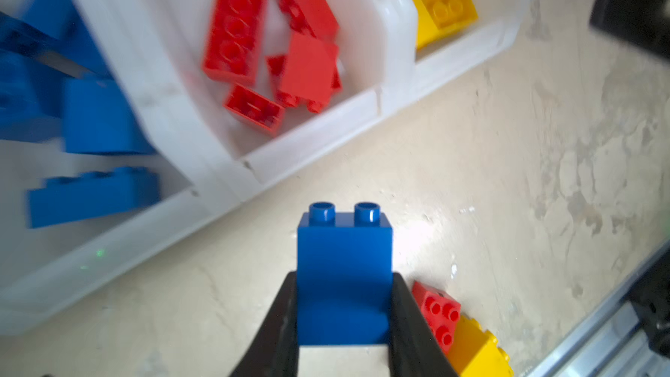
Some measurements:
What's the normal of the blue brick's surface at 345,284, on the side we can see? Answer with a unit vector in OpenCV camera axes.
x=-0.02, y=0.19, z=-0.98
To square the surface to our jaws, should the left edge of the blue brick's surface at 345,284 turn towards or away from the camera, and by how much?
Turn it 1° away from the camera.
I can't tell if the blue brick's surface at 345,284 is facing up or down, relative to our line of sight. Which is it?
Down.
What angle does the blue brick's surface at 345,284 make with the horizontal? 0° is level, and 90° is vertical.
13°.
